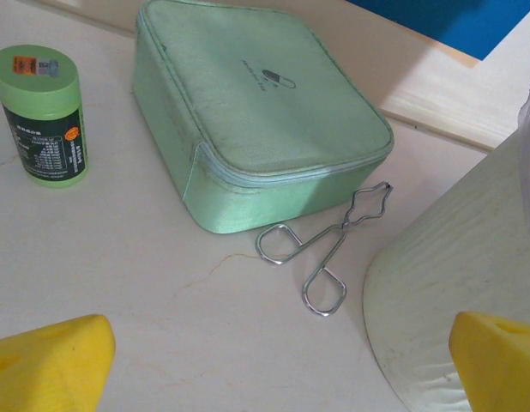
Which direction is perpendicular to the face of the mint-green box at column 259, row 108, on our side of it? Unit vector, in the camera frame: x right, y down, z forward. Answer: x=0.34, y=-0.55, z=-0.77
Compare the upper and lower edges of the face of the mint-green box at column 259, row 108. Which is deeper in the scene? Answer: Upper
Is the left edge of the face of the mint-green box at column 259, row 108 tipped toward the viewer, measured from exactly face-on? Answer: Yes
